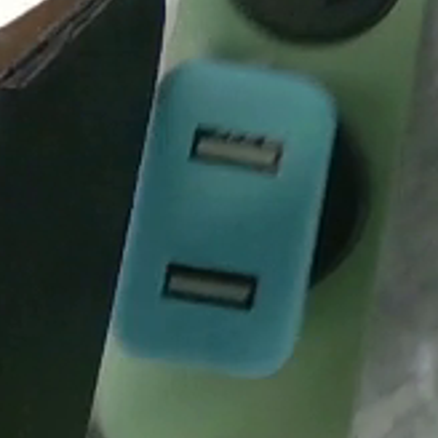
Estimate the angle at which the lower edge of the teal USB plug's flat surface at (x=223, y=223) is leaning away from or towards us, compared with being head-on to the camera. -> 7 degrees away
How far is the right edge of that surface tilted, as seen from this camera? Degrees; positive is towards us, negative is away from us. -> 2
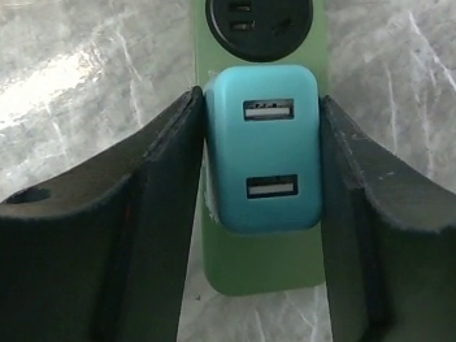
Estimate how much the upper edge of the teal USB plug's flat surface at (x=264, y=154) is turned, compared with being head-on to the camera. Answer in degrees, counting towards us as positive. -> 6
